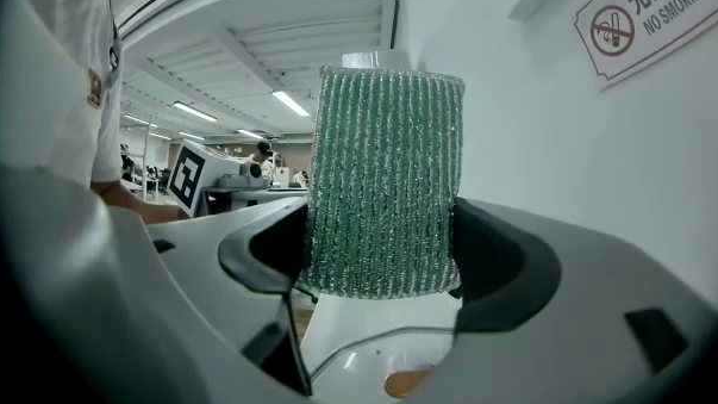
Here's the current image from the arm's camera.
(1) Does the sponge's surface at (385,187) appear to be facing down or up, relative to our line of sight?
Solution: down
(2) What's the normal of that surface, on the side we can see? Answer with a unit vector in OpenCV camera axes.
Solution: x=-0.08, y=0.22, z=-0.97
